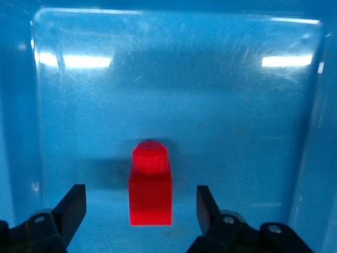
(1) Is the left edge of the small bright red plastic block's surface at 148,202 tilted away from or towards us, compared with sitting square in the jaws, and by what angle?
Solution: 0°
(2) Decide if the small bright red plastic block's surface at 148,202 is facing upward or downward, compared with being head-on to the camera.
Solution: Down
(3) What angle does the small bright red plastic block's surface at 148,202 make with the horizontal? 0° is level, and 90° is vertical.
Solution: 2°
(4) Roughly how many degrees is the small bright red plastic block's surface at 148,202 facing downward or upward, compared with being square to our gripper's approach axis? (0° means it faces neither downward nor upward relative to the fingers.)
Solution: 6° down
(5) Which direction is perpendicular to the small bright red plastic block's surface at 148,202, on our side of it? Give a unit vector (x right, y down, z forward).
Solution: x=0.06, y=0.24, z=-0.97
